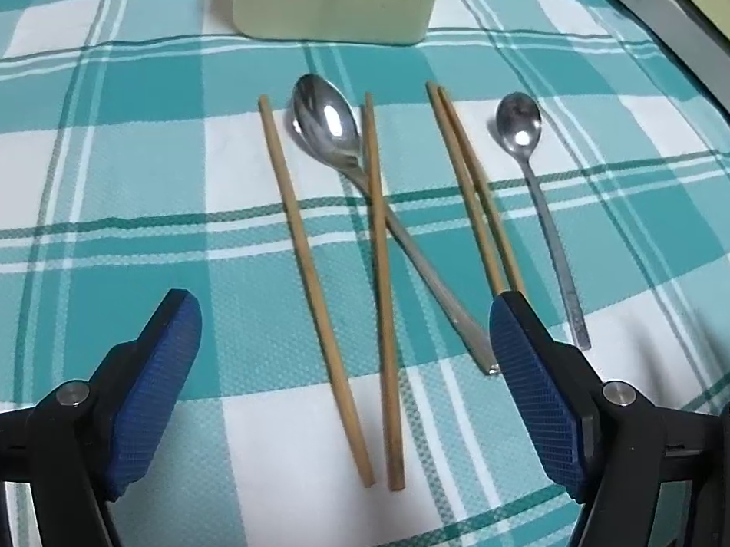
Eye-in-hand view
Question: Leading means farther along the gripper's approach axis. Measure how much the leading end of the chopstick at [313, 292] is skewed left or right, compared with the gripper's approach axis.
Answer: 18° left

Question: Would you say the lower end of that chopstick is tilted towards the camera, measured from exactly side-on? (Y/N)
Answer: Y

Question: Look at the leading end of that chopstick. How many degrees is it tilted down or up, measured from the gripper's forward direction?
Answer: 35° up

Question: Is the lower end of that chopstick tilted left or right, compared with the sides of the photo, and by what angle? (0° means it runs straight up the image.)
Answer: 16° right

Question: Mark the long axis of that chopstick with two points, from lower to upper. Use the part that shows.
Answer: [371, 486] and [262, 95]

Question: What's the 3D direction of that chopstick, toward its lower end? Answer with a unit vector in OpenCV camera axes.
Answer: x=0.29, y=0.85, z=-0.44

